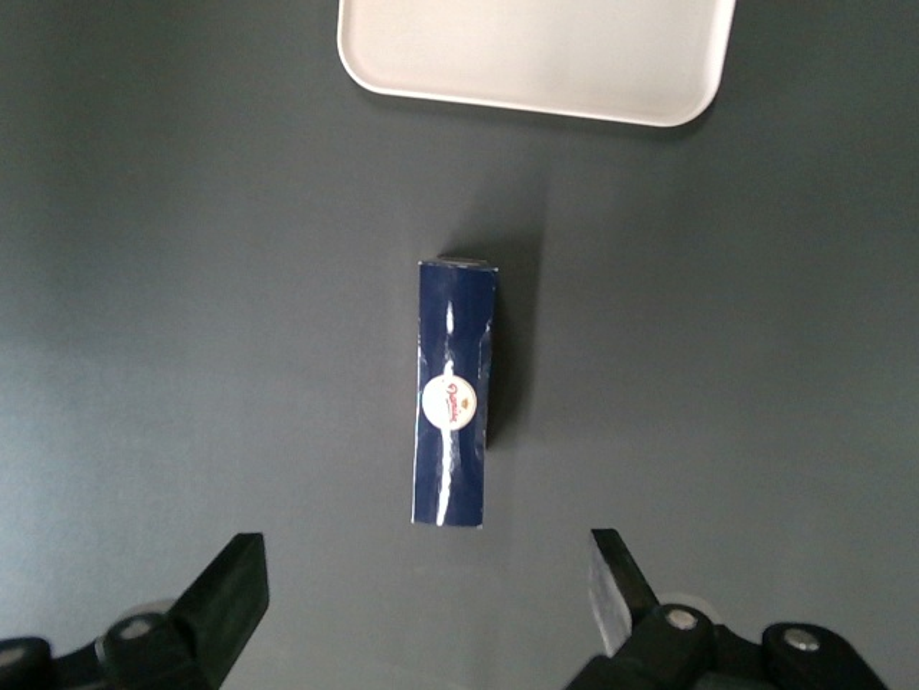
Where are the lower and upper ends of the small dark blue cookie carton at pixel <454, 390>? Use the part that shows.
<445, 525> and <461, 259>
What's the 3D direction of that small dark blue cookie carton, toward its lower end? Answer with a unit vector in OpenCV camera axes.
[-0.06, 0.97, 0.24]
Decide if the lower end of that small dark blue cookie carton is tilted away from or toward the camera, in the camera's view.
Away
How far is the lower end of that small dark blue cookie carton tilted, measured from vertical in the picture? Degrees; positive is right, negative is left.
-3
